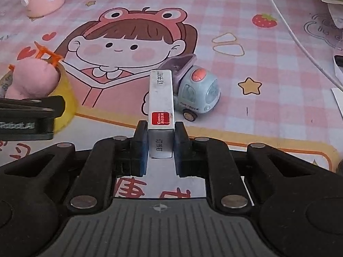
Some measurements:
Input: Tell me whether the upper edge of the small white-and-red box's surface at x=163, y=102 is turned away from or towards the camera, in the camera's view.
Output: away
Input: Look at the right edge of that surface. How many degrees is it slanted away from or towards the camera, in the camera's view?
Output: towards by 3 deg
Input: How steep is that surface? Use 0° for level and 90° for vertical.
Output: 8 deg
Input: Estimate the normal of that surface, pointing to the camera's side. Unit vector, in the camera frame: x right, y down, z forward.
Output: x=-0.01, y=-0.67, z=-0.74
